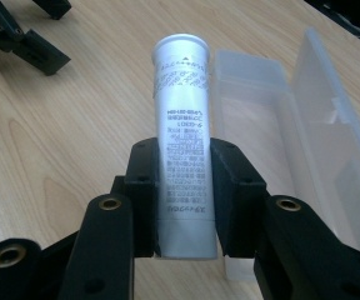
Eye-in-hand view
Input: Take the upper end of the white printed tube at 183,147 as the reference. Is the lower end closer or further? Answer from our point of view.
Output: Closer
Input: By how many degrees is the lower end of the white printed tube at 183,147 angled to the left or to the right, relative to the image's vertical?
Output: 2 degrees to the right
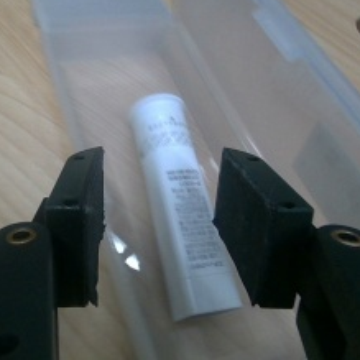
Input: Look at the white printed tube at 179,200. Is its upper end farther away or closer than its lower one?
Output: Farther away
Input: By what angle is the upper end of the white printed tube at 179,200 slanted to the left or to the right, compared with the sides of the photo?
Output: 14 degrees to the left
